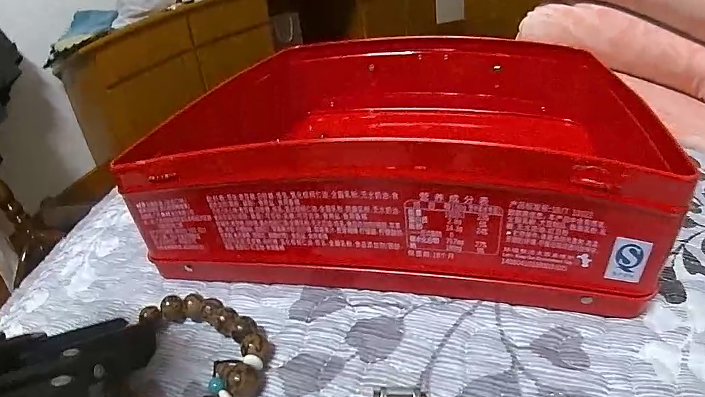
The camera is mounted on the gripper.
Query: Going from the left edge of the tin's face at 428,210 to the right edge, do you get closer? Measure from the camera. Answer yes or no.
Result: Yes.
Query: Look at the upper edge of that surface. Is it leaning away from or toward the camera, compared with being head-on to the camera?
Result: Toward the camera.
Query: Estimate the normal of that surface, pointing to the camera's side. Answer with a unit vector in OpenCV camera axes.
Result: x=-0.27, y=0.51, z=-0.82
